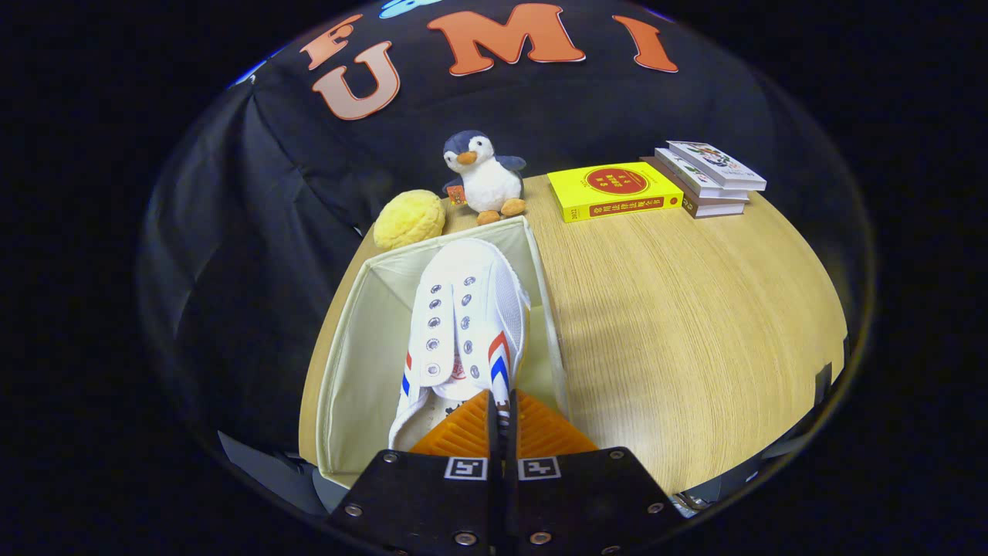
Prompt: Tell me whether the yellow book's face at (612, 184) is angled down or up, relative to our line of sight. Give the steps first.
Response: Normal (right, down, forward): [-0.29, -0.61, -0.74]
Result: Up.

